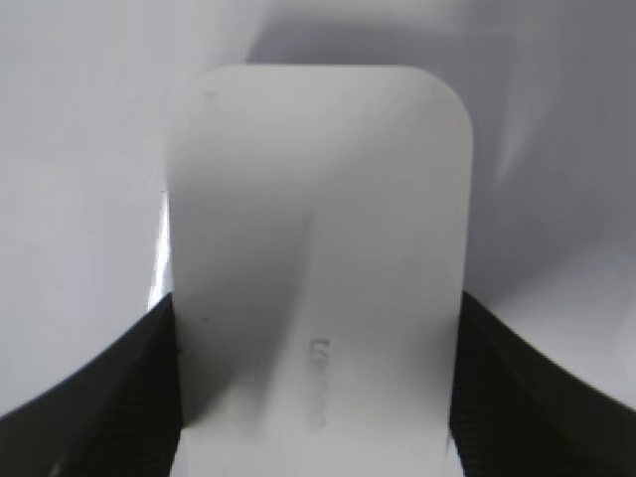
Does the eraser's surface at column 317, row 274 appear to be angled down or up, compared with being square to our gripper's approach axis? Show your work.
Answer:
Normal (right, down, forward): [-0.01, 0.27, -0.96]
Fingers: [-0.02, -0.45, 0.89]
Result: Up
